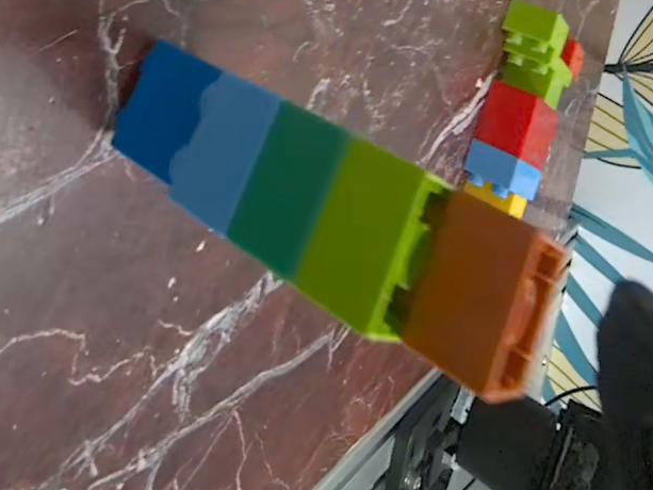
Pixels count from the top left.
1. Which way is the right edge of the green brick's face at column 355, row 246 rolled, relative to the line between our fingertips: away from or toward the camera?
toward
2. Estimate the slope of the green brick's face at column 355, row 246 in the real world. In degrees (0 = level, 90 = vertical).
89°
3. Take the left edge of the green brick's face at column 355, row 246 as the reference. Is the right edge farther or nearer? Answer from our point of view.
nearer
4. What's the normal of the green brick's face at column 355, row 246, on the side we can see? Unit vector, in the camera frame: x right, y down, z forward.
x=-0.44, y=-0.01, z=-0.90
